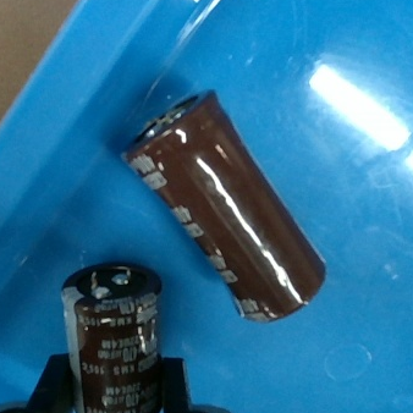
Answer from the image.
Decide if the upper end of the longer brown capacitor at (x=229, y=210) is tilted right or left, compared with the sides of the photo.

Left.

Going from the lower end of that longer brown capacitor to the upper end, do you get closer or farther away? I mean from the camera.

Closer.

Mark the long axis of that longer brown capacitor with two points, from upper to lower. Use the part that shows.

(x=167, y=111) and (x=294, y=312)

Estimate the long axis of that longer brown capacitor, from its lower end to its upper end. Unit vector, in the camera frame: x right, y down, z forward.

[-0.51, -0.79, -0.33]

